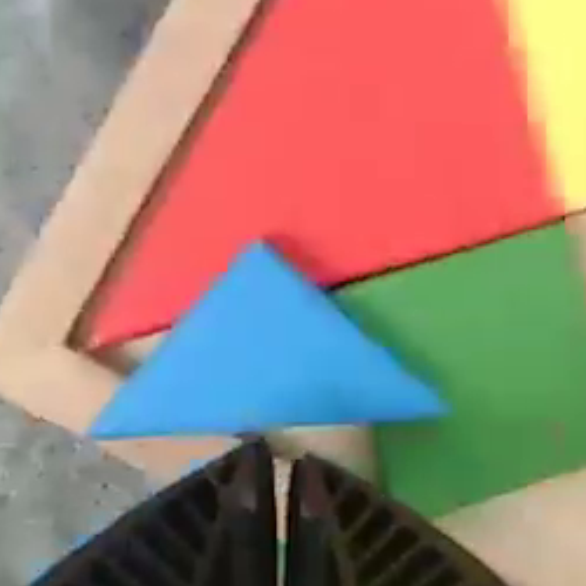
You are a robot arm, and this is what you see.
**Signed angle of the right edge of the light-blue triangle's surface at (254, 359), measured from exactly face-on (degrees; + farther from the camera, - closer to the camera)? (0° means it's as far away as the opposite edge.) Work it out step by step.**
Normal (right, down, forward): [0.01, 0.08, -1.00]
Result: -2

